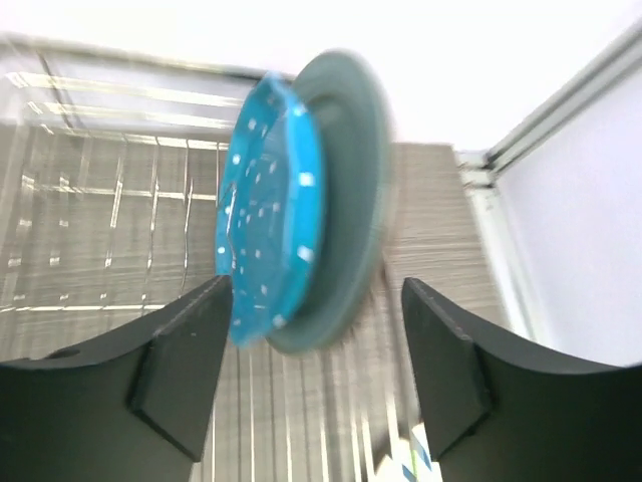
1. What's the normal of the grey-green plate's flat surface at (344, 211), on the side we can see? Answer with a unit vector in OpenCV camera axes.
(-0.85, -0.13, -0.51)
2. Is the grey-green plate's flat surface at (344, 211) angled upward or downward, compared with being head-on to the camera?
Upward
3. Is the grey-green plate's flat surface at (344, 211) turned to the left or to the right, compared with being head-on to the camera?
To the left
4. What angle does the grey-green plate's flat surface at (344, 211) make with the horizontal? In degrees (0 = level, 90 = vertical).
74 degrees
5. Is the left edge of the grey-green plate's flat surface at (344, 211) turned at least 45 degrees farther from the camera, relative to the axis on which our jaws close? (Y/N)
Y
